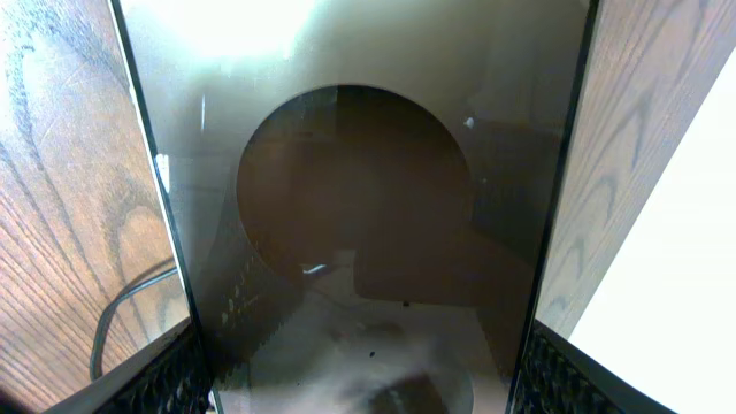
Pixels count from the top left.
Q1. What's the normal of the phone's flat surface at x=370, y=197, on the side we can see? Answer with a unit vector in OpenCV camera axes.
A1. [-0.04, 0.38, -0.92]

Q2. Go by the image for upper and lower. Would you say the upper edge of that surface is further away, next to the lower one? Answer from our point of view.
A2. no

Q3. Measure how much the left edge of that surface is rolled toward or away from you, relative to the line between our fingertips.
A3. away from me by 2 degrees

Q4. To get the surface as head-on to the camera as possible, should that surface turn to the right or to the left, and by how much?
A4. turn it to the right by 2 degrees

